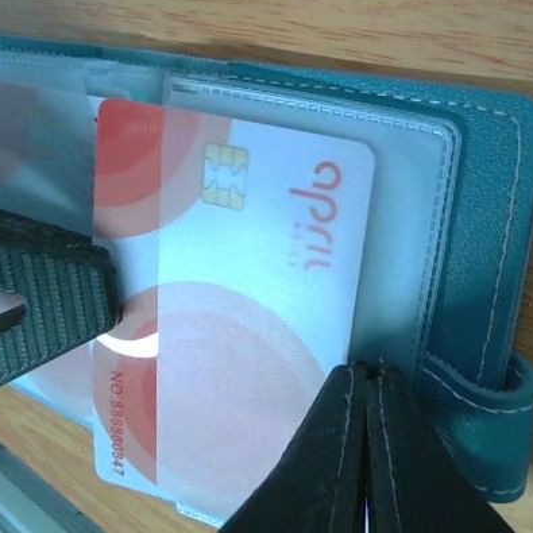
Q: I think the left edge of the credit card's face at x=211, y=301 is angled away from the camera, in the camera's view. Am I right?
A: Yes
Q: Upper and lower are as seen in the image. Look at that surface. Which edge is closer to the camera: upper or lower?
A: Upper
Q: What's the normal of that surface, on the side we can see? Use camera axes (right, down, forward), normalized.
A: x=-0.52, y=0.28, z=-0.81
